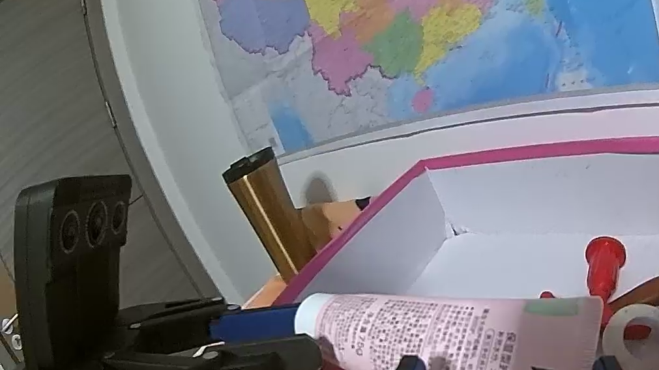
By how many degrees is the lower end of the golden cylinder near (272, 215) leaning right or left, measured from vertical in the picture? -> right by 26 deg
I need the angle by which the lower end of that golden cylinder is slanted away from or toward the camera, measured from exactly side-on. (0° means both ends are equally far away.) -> away by 17 deg
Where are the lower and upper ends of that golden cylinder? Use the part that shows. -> (302, 272) and (245, 156)
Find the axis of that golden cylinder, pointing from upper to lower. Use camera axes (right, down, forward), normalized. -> [0.39, 0.87, 0.29]
